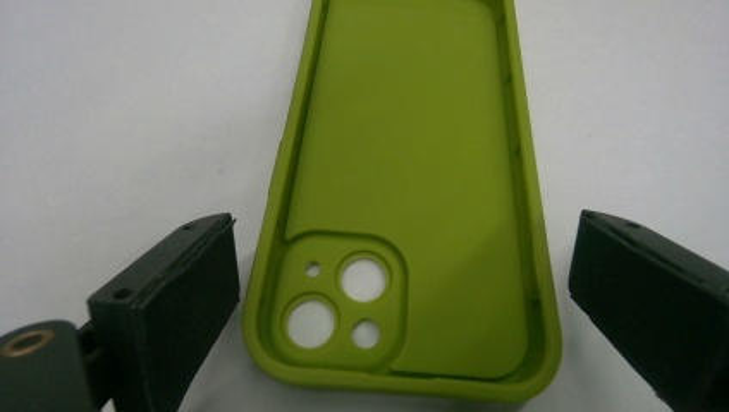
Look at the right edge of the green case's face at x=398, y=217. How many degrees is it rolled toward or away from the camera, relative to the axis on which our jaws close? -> away by 1 degree
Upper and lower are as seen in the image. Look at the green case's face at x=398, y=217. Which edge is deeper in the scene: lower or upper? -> upper
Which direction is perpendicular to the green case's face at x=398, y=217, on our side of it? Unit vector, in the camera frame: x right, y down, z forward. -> (0.02, -0.42, -0.91)
